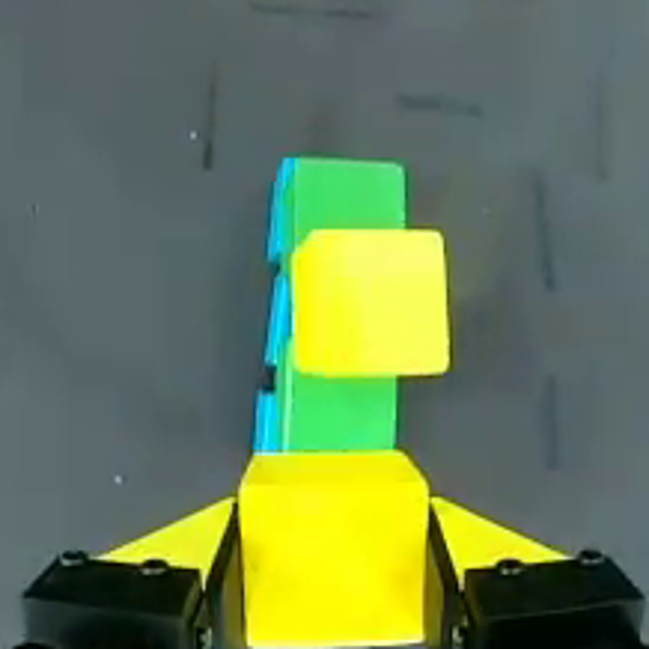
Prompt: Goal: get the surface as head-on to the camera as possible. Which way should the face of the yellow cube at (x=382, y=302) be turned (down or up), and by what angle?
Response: Turn it 5° down.

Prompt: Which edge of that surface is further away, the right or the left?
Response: The right edge.

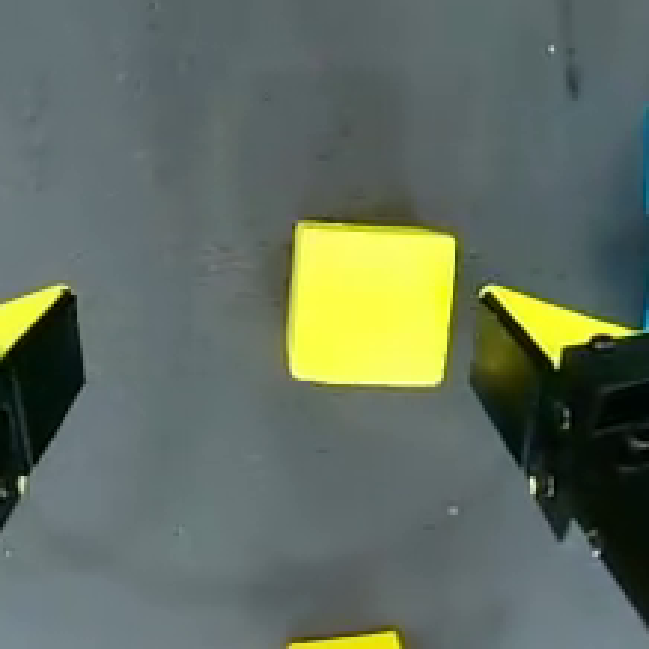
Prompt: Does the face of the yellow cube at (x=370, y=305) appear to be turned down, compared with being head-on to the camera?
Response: Yes.

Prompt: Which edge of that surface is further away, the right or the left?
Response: The right edge.

